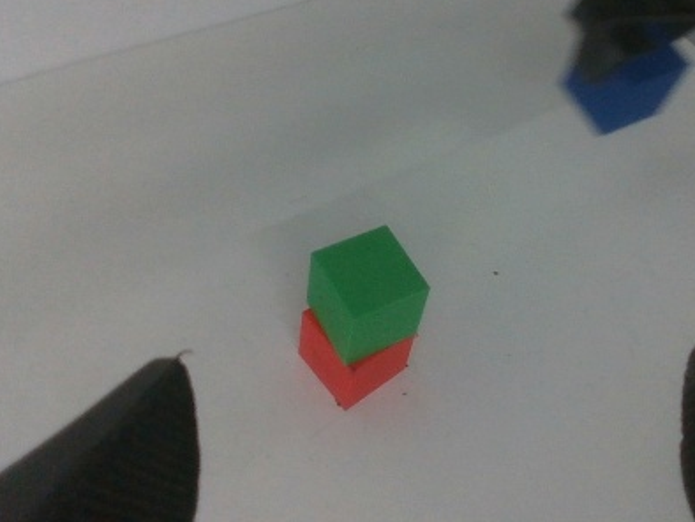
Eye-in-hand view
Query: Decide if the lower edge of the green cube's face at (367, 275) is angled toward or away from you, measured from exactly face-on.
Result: Toward
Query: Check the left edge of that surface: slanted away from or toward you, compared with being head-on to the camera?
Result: Toward
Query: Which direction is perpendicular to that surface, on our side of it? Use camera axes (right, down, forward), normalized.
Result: (0.12, -0.57, -0.82)
